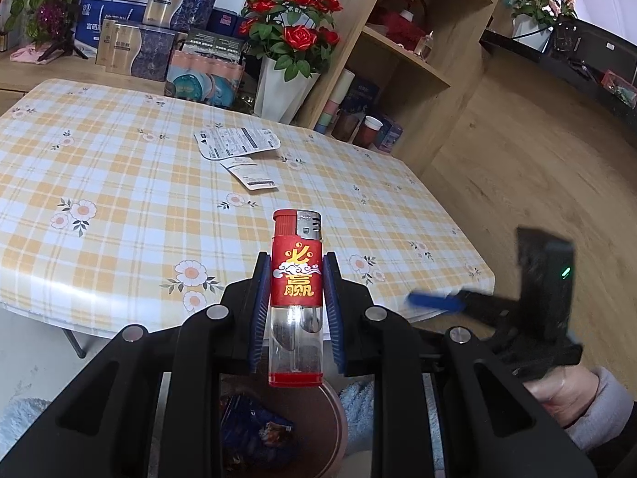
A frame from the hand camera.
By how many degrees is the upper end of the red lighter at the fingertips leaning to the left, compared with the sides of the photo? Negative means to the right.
0

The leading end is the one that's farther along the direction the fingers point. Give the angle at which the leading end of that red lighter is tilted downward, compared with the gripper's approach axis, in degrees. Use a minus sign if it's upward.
-41

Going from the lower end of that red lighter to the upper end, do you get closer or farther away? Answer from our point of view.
farther away

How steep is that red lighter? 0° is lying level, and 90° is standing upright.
20 degrees

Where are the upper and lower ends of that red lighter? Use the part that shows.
x=295, y=209 and x=296, y=387

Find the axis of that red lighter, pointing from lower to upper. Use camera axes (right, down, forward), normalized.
(-0.04, -0.92, 0.40)

